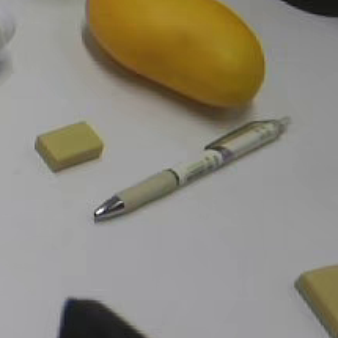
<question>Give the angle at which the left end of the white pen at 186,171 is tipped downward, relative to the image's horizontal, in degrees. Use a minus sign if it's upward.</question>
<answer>27</answer>
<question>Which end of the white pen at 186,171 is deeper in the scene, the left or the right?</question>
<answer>the right end</answer>
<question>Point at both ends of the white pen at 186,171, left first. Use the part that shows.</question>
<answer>94,219 and 288,118</answer>
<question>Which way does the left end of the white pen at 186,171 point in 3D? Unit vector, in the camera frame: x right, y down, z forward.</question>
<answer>[-0.68, 0.39, -0.62]</answer>
